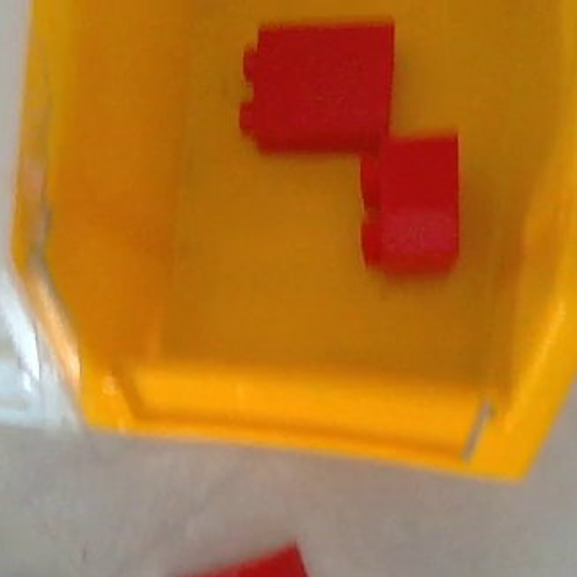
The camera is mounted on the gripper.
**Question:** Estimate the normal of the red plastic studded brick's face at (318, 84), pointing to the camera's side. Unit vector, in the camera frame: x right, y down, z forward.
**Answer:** (-0.11, -0.11, -0.99)

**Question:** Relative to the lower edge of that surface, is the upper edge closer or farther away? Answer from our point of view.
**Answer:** farther away

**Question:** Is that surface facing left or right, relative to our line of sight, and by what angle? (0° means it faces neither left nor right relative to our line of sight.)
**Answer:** 5° left

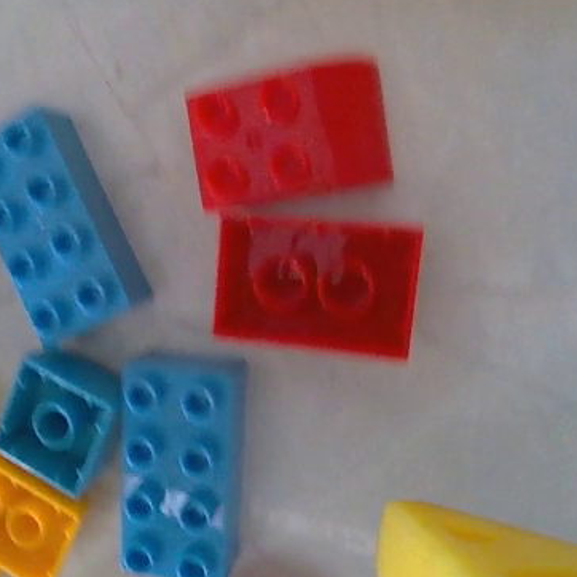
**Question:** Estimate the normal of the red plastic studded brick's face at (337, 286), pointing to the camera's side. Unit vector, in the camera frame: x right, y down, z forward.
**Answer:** (-0.16, 0.10, -0.98)

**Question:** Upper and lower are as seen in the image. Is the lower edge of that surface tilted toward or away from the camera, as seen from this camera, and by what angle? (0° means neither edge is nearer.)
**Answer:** 5° away from the camera

